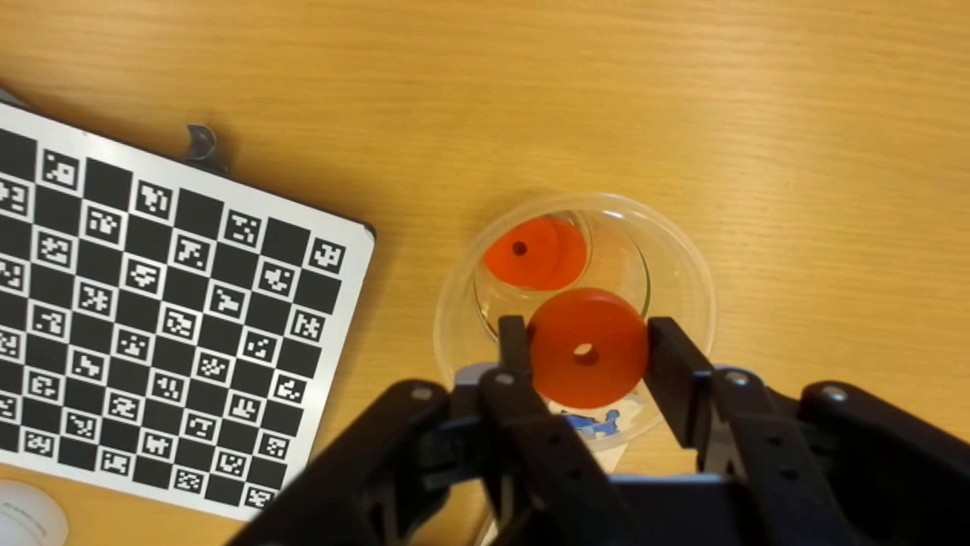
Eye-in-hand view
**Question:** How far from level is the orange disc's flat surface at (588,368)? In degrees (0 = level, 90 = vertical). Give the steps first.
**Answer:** Normal (right, down, forward): x=-0.06, y=0.26, z=-0.96
Up: x=0.05, y=0.30, z=-0.95
Result: 7 degrees

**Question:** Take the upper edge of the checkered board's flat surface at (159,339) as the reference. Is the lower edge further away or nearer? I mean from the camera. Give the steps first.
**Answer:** Normal (right, down, forward): x=0.02, y=0.39, z=-0.92
Result: further away

